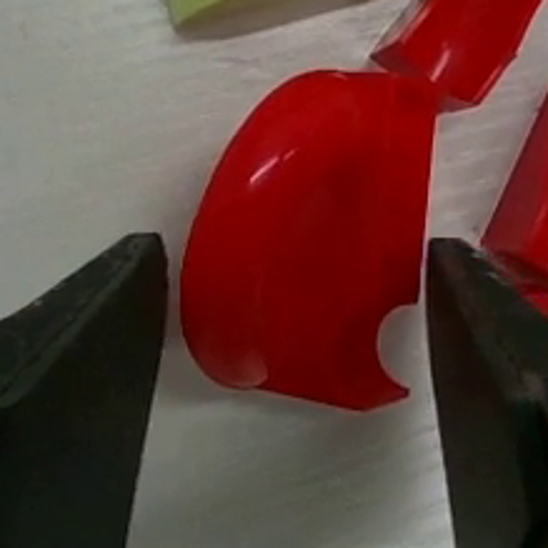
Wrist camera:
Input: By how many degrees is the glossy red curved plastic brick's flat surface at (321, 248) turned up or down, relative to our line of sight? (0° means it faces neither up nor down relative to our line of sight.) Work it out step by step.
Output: Normal (right, down, forward): (0.26, 0.15, -0.95)
Result: Down by 7 degrees
